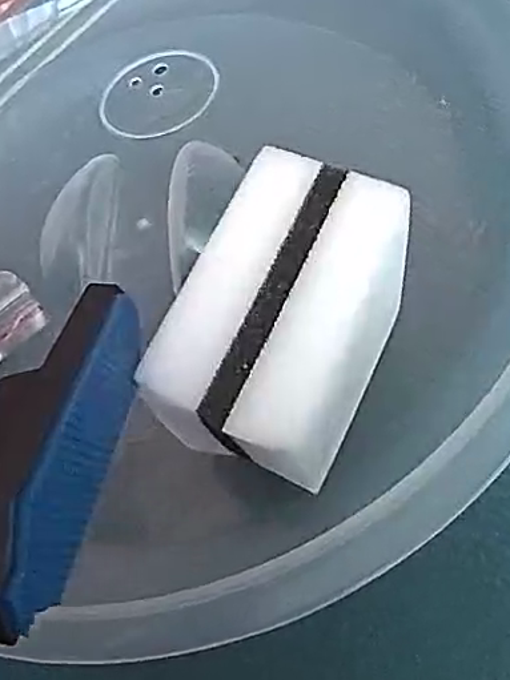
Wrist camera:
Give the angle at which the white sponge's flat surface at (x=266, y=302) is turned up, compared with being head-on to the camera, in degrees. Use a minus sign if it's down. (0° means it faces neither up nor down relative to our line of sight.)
26
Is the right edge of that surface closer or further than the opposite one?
closer
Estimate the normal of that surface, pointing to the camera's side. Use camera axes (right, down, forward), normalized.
(-0.18, -0.40, -0.90)
